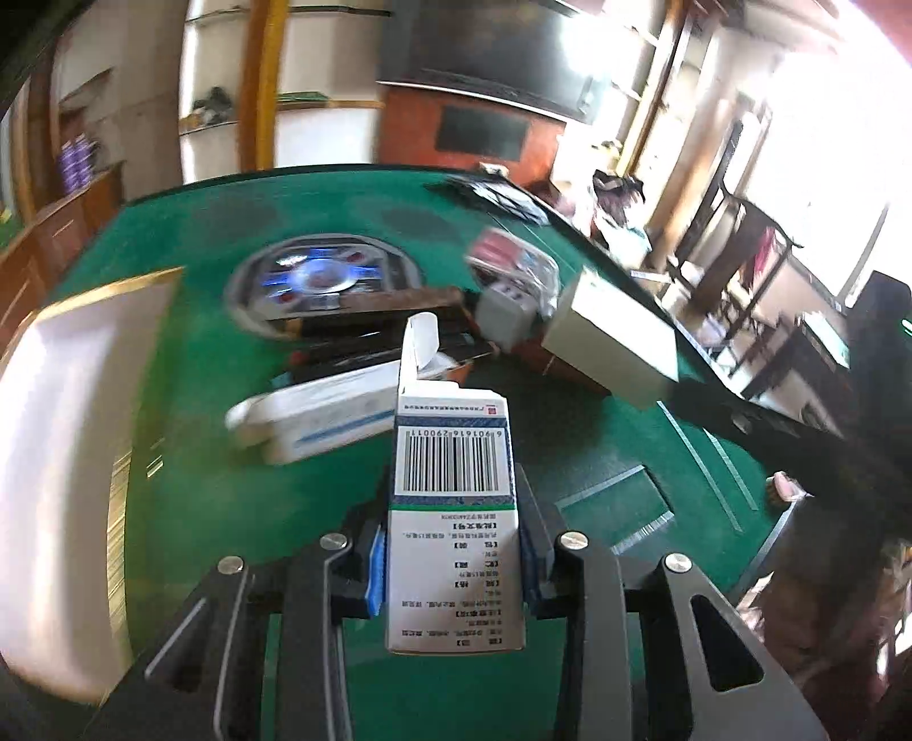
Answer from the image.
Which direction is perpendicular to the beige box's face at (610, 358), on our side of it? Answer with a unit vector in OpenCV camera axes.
(-0.39, 0.61, -0.69)
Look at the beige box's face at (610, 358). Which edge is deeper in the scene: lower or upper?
The lower edge
